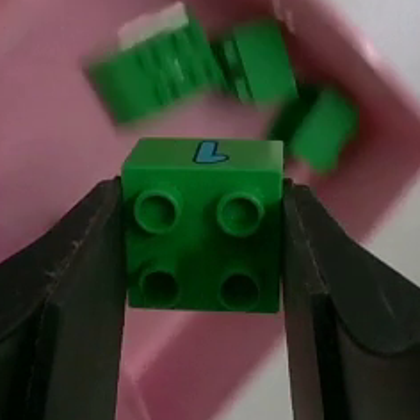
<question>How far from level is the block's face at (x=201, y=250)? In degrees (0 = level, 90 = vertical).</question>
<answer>23 degrees</answer>
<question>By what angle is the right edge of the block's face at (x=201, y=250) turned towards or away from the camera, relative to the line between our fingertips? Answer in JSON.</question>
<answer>{"direction": "towards", "degrees": 5}</answer>
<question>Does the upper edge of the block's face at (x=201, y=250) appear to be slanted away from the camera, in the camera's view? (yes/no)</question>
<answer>No</answer>
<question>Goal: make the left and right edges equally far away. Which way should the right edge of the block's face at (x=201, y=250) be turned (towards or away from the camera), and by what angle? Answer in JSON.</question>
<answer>{"turn": "away", "degrees": 8}</answer>
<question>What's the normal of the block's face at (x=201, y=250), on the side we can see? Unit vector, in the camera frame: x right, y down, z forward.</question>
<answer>x=-0.11, y=0.42, z=-0.90</answer>
